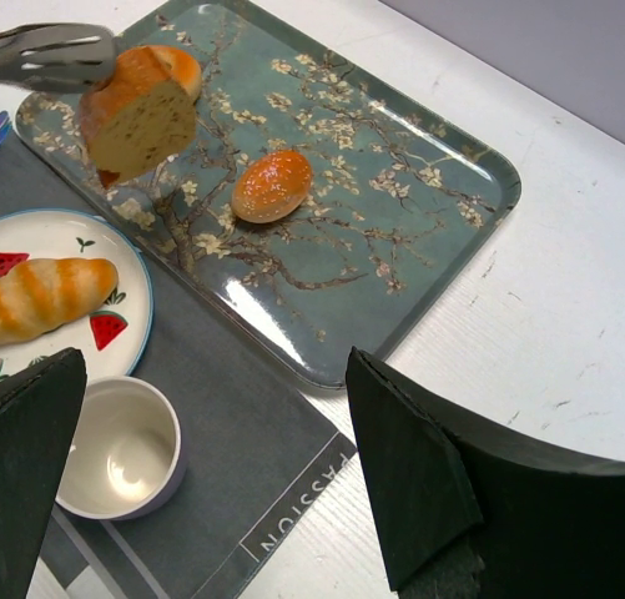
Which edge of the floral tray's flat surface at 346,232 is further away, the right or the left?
Right
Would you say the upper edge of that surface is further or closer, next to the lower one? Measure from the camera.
Further
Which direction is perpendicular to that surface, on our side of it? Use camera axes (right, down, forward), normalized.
x=0.14, y=-0.42, z=-0.90
